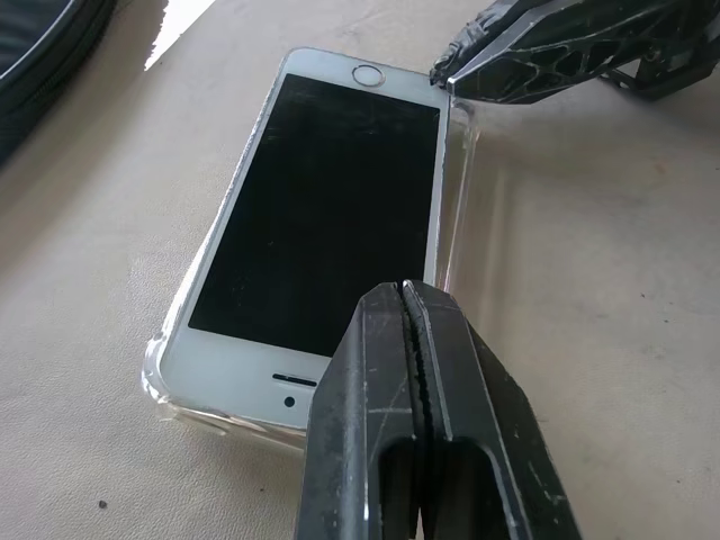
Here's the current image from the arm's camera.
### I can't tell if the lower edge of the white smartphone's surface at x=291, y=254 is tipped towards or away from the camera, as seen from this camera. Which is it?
Towards

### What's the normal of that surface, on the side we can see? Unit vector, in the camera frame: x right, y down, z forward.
(0.13, -0.49, -0.87)

